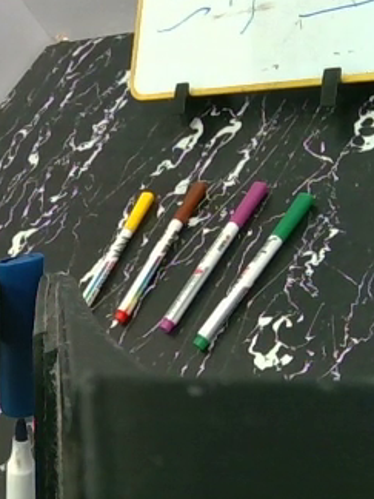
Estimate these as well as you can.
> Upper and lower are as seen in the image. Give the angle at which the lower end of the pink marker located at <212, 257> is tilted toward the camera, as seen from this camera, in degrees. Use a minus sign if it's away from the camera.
20
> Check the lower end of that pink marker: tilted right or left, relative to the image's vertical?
Left.
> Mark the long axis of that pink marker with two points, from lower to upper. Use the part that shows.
<163, 330> and <263, 182>
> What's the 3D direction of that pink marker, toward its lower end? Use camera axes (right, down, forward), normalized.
(-0.53, 0.78, -0.32)
